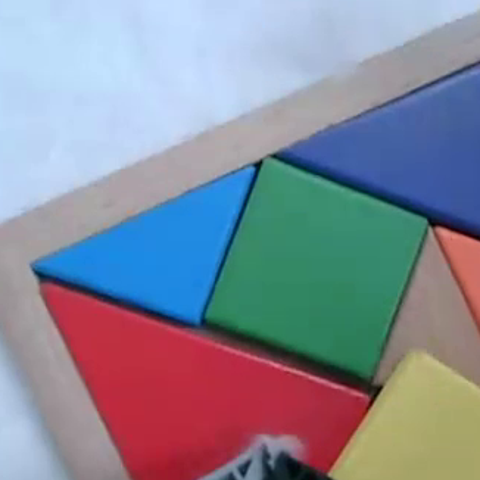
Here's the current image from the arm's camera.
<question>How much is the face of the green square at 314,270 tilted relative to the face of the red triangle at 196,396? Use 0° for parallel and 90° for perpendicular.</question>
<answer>5 degrees</answer>
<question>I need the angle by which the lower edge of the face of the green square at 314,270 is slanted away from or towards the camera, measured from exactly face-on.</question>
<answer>9 degrees towards the camera</answer>
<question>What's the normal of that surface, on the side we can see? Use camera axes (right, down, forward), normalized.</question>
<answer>[-0.03, -0.21, -0.98]</answer>
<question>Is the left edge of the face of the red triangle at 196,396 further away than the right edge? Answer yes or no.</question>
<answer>yes</answer>
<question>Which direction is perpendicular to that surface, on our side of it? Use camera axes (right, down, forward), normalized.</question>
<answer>[-0.08, -0.13, -0.99]</answer>
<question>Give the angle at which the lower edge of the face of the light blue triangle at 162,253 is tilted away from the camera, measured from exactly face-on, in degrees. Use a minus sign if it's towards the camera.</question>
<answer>-12</answer>
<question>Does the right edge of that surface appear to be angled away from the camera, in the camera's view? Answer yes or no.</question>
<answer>no</answer>
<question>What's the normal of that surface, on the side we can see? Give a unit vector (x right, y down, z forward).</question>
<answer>[-0.08, -0.22, -0.97]</answer>
